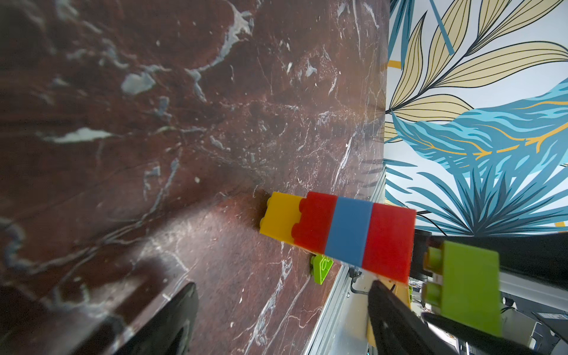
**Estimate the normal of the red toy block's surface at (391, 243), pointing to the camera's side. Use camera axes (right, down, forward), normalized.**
[-0.41, -0.42, -0.81]

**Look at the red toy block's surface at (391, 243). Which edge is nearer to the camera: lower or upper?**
The lower edge

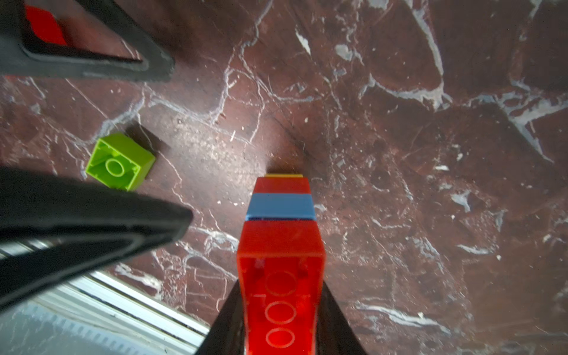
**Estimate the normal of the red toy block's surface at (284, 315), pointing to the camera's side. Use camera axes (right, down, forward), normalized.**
[0.04, 0.35, -0.94]

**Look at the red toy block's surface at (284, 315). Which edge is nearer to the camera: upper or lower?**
The upper edge

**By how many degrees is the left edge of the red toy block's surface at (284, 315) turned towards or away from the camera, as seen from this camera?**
3° towards the camera

